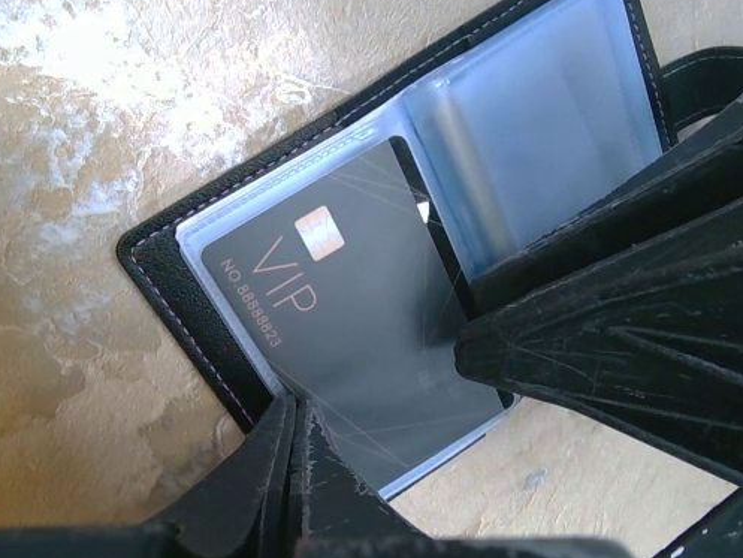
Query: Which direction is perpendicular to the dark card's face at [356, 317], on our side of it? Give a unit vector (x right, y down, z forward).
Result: [0.41, 0.17, -0.90]
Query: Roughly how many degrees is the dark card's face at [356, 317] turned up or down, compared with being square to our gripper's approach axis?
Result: 34 degrees up
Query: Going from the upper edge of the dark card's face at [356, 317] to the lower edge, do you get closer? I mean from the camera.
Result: no
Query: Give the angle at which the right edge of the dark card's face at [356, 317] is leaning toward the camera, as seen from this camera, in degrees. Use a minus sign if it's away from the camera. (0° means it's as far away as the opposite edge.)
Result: -23
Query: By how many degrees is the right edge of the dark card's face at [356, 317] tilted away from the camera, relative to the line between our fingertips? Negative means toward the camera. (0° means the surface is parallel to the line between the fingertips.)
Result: 19
